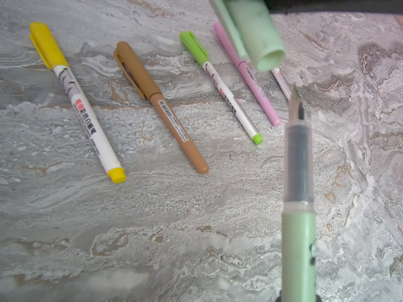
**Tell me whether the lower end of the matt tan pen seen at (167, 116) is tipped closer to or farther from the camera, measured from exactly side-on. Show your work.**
Ends: lower (206, 172); upper (116, 43)
Axis, upper to lower (right, down, forward): [0.51, 0.76, -0.39]
Result: closer to the camera

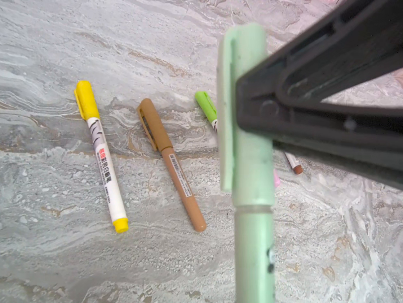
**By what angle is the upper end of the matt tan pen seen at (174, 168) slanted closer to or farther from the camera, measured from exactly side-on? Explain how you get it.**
Ends: upper (141, 100); lower (203, 230)
Axis, lower to upper (right, down, forward): [-0.42, -0.79, 0.45]
Result: farther from the camera by 28°

